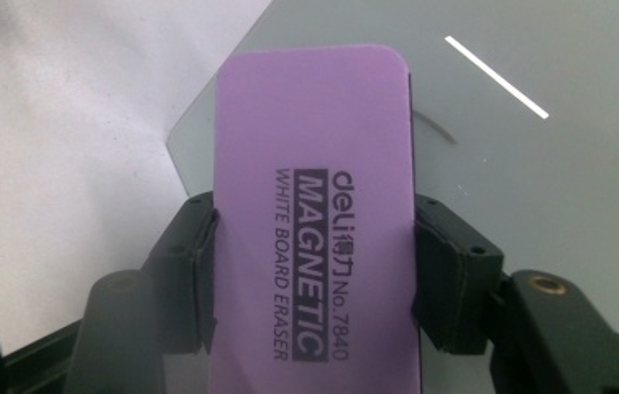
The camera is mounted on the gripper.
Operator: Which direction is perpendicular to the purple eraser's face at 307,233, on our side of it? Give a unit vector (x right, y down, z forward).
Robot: (-0.04, -0.14, -0.99)
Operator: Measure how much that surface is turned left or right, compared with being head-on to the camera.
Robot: Left by 2 deg
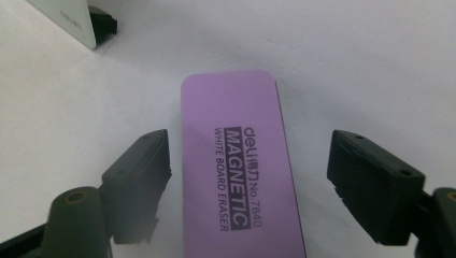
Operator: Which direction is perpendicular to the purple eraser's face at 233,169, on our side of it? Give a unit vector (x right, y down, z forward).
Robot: (-0.02, -0.33, -0.94)
